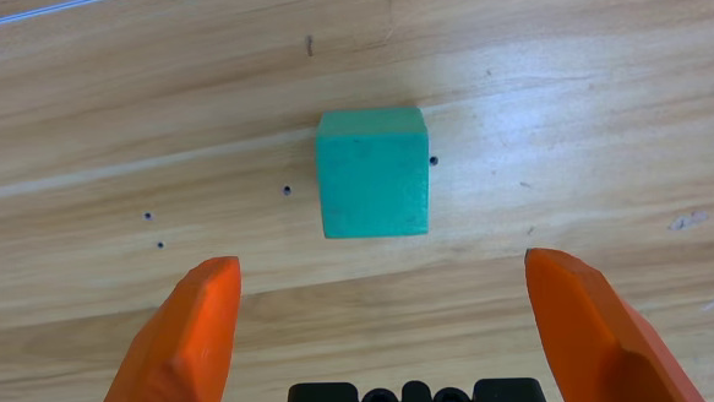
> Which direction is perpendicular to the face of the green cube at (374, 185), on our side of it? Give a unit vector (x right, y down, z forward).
[-0.01, 0.37, -0.93]
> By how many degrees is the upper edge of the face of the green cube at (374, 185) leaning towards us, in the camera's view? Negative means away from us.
20
